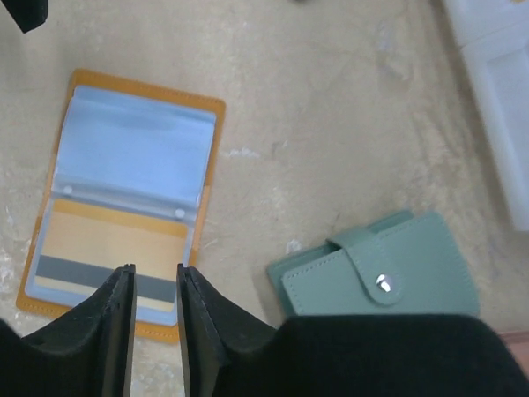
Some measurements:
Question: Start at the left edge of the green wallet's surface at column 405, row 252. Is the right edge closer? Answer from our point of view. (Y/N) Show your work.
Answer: Normal (right, down, forward): [0.28, -0.13, -0.95]
Result: N

